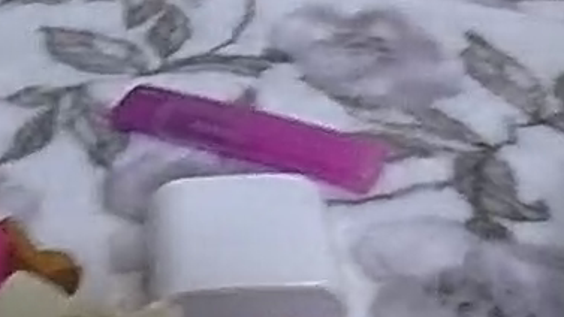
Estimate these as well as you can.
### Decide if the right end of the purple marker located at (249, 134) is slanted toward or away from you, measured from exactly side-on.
Toward me

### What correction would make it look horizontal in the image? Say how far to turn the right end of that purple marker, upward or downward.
Turn it 15° upward

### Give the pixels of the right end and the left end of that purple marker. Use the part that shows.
(383, 174) and (113, 103)

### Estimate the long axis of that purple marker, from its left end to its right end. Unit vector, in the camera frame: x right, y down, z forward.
x=0.91, y=0.26, z=-0.32

